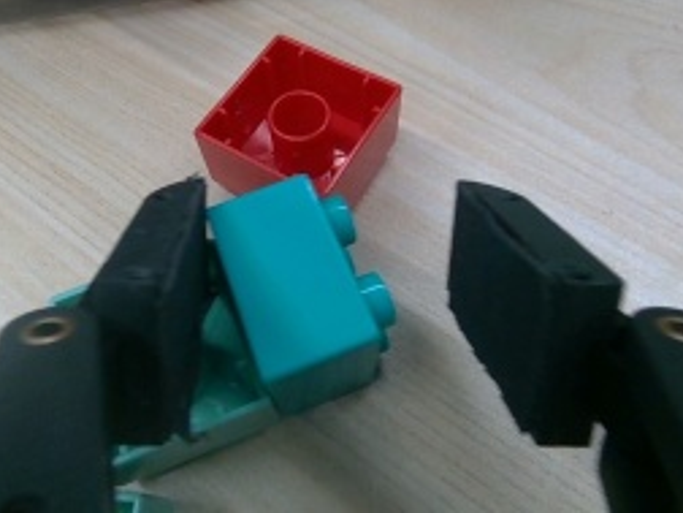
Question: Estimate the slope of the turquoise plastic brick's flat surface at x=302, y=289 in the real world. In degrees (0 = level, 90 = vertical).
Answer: 2°

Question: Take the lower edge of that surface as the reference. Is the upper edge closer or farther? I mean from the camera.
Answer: Farther

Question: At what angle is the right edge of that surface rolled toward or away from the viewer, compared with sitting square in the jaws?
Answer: Toward by 6°

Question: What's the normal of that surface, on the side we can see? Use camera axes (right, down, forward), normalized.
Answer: x=0.00, y=-0.43, z=-0.90

